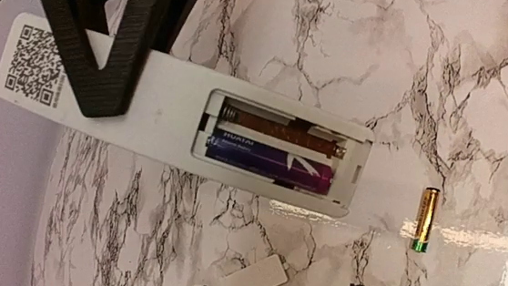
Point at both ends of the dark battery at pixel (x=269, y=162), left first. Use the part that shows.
(x=208, y=140) and (x=331, y=183)
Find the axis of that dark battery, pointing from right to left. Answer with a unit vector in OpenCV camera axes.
(-0.94, -0.34, -0.10)
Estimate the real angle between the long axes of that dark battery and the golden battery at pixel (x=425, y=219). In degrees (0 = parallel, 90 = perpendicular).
90°
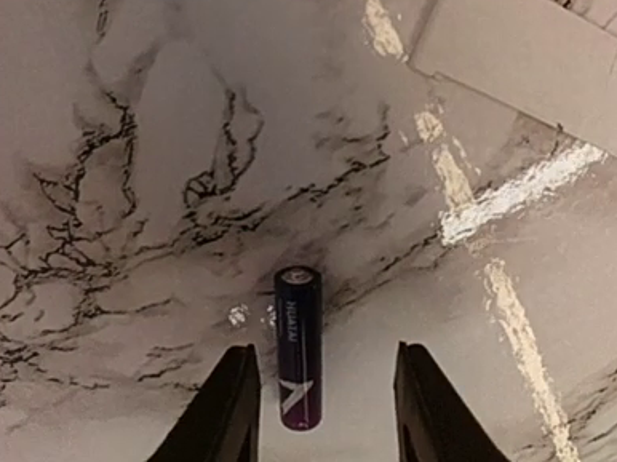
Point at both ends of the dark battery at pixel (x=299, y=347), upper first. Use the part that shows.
(x=297, y=266) and (x=303, y=429)
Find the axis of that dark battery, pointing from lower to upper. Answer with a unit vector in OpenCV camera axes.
(-0.02, -0.94, -0.34)
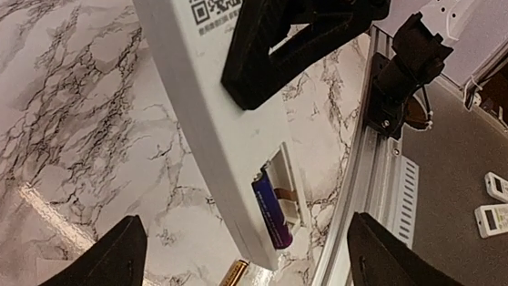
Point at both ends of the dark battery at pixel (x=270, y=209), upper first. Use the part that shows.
(x=256, y=171) and (x=285, y=247)
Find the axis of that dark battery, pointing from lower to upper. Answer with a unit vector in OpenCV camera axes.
(-0.27, -0.77, -0.58)
